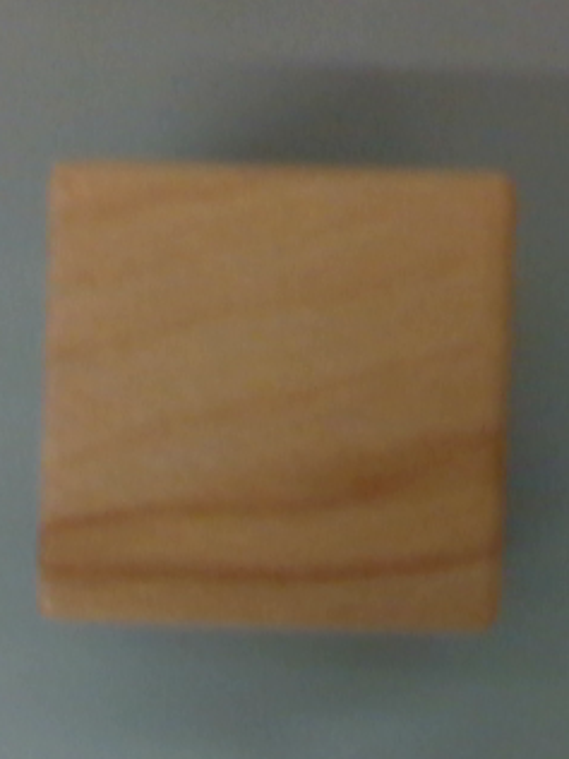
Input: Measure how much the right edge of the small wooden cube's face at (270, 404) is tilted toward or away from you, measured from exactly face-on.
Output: 0°
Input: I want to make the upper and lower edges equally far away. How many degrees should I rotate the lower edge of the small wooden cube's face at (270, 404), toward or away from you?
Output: turn it 3° away from me
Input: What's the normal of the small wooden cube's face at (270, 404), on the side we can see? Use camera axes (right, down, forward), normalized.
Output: [0.01, -0.07, -1.00]
